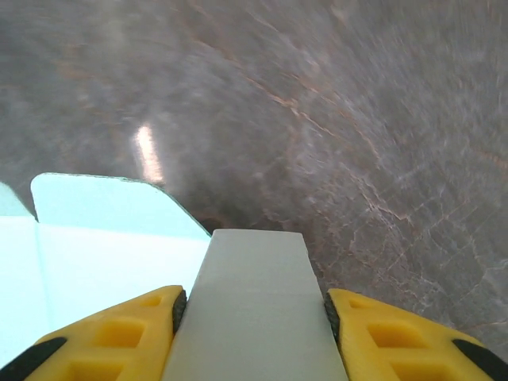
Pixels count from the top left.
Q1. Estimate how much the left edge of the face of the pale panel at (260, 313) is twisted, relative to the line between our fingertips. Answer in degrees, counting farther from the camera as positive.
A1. -5

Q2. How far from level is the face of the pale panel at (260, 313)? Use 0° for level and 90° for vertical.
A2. 79 degrees

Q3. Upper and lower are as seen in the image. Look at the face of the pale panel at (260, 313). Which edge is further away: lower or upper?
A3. Upper

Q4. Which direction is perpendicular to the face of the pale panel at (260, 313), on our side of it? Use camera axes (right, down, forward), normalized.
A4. (0.09, -0.97, -0.21)

